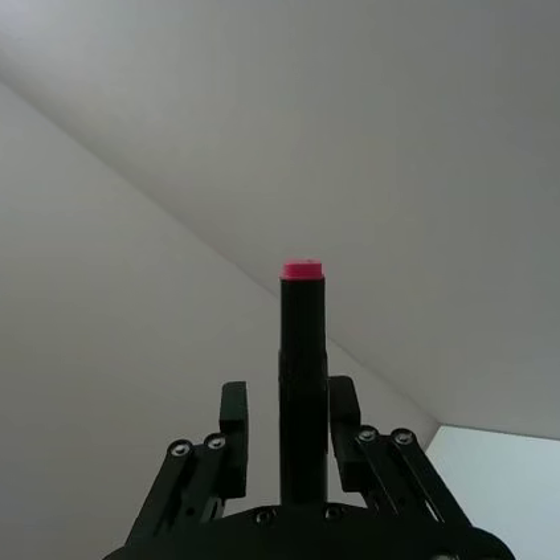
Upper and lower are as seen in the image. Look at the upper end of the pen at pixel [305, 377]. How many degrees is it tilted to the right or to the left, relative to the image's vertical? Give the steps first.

Ends: upper [300, 263]; lower [309, 505]
Result: left by 2 degrees

